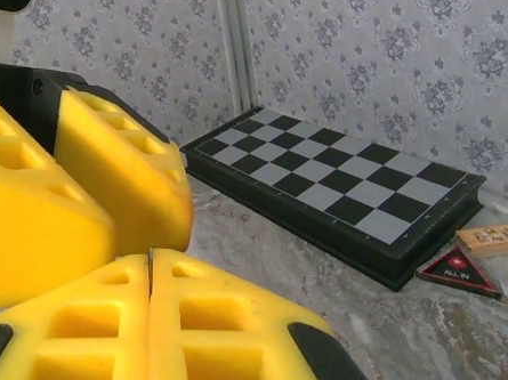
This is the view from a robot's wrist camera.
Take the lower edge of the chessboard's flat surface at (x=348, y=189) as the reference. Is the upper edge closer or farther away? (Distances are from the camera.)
farther away
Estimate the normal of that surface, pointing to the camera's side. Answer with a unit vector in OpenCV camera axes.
[-0.10, -0.80, -0.59]
